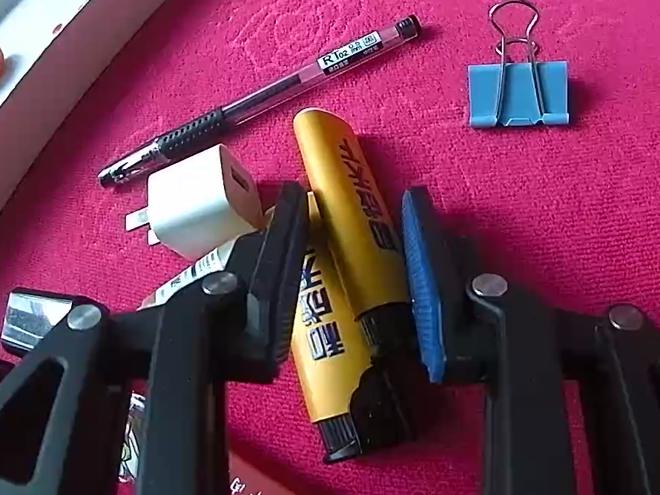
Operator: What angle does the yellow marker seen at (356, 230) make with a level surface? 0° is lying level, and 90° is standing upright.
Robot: 1 degree
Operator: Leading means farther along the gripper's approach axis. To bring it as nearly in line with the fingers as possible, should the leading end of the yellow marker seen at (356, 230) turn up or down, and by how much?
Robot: turn it down by 31 degrees
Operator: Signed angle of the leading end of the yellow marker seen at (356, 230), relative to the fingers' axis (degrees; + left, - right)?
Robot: 18
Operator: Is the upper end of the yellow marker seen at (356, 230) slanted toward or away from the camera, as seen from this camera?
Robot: away
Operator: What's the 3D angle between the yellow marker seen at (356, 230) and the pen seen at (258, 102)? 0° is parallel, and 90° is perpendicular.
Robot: 84 degrees
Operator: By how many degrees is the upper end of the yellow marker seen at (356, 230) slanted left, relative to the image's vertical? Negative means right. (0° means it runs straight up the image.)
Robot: 17
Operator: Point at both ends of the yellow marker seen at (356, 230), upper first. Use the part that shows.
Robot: (318, 105) and (396, 354)
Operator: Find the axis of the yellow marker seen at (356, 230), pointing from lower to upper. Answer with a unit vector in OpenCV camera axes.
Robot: (-0.24, -0.89, 0.39)
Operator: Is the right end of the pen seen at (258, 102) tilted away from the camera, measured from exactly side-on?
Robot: no
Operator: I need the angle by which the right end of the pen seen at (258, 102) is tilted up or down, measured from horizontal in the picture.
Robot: up by 27 degrees
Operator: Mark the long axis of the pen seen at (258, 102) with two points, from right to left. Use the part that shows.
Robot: (418, 21) and (100, 184)
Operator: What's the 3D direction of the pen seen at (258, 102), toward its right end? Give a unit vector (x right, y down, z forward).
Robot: (0.89, -0.43, -0.17)
